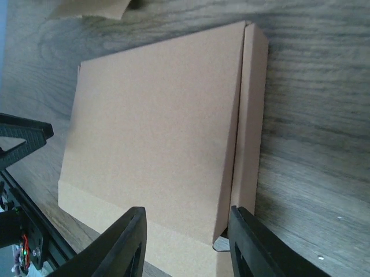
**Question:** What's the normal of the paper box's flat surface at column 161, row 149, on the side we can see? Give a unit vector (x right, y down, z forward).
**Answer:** (-0.60, -0.12, -0.79)

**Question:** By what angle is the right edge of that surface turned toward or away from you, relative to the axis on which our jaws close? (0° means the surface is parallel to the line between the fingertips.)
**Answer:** Toward by 37 degrees

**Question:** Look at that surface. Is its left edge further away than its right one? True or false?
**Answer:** True

